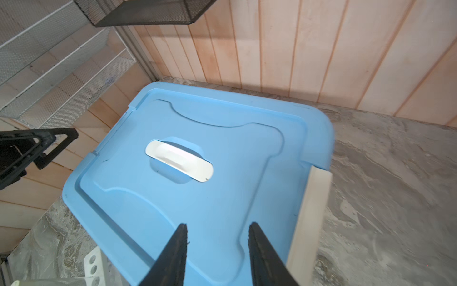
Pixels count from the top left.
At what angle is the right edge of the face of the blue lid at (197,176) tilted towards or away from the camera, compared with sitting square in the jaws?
18 deg towards
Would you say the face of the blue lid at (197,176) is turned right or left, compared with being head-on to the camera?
left
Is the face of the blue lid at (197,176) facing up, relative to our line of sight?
yes
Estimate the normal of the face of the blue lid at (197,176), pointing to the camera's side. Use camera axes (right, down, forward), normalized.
[-0.25, -0.52, -0.82]
